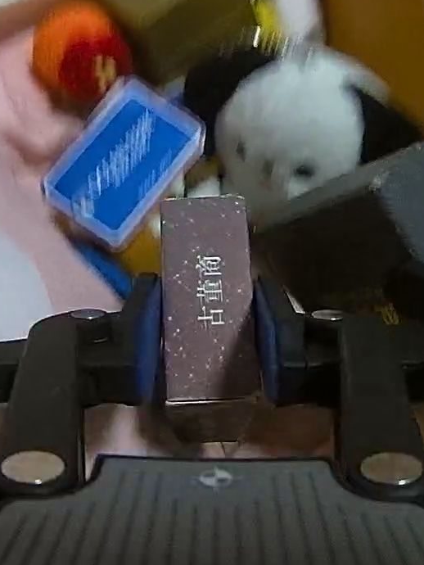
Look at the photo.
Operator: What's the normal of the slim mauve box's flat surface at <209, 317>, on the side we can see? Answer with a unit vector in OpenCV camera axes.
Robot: (0.04, -0.35, -0.94)
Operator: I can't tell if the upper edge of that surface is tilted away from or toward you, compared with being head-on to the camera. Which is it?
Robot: away
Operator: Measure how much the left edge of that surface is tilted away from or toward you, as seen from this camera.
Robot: toward by 2 degrees
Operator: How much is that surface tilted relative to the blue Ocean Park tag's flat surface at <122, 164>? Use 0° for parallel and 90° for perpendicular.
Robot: 10 degrees
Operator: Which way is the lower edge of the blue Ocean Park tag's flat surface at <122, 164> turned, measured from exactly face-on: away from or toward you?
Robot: toward
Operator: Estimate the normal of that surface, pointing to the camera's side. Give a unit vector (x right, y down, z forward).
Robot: (0.16, -0.24, -0.96)
